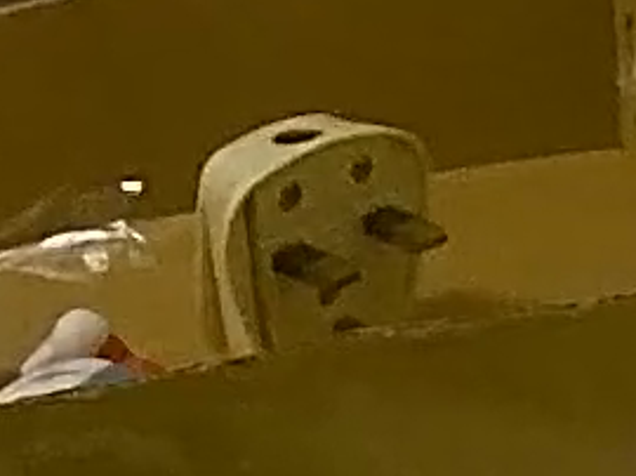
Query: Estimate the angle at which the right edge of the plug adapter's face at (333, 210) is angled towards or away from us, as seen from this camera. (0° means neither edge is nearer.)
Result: Away from us by 35 deg.
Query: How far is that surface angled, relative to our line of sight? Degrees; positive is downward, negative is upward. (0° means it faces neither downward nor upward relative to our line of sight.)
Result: 12
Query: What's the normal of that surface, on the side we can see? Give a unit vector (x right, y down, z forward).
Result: x=0.56, y=0.19, z=-0.81
